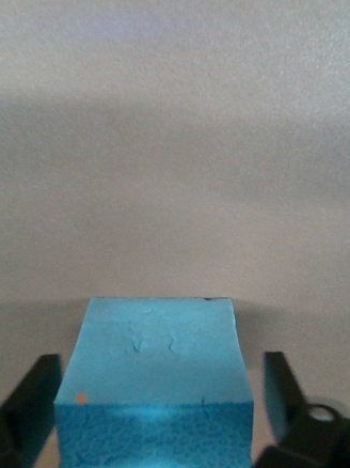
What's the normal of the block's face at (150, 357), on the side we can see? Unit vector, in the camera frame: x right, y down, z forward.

(0.04, -0.94, -0.33)

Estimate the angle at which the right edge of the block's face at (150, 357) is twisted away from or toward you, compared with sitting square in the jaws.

4° away from me.

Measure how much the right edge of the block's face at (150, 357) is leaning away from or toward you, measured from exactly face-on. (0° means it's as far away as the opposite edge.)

1° away from me.

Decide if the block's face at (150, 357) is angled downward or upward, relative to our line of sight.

Upward.

